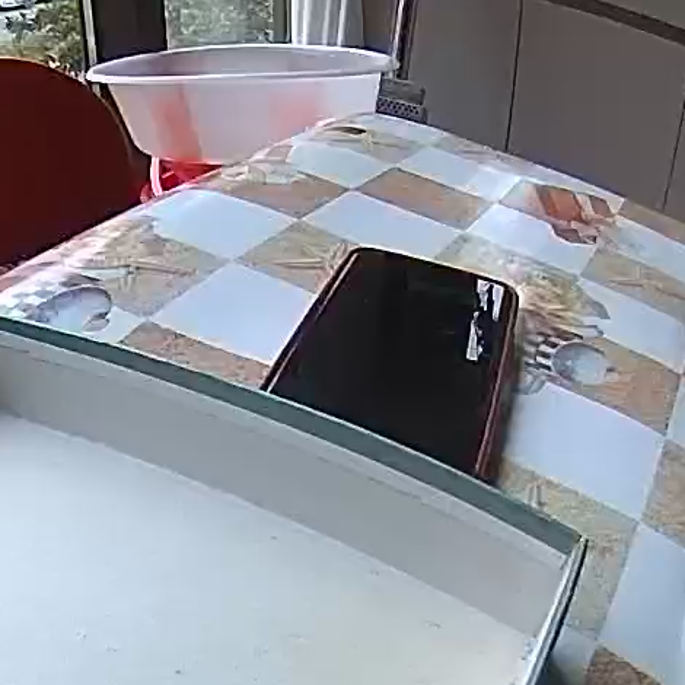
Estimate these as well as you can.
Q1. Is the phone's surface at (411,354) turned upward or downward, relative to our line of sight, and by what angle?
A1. Up by 61°.

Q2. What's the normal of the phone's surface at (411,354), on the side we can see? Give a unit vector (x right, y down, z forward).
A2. (0.11, -0.87, -0.48)

